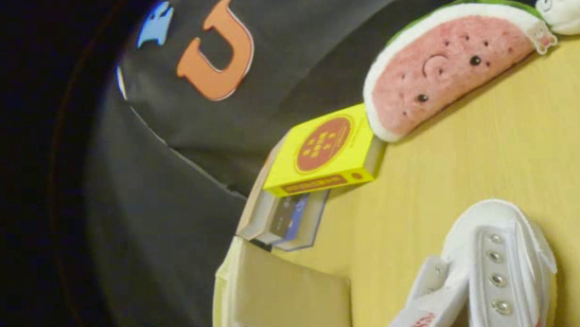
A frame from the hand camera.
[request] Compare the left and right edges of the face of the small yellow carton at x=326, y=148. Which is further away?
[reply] left
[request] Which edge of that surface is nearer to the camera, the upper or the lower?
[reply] lower
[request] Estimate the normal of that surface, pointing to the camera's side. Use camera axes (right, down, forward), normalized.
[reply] [-0.71, -0.50, -0.50]
